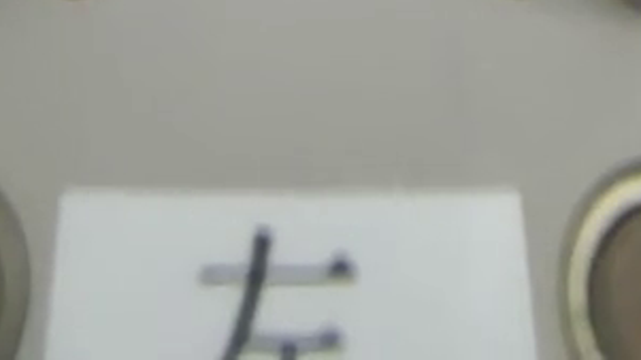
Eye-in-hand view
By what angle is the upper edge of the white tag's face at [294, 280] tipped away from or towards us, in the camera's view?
towards by 7°

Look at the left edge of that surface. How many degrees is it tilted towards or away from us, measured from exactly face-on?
away by 1°

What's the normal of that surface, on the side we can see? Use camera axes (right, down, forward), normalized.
(0.00, 0.06, -1.00)

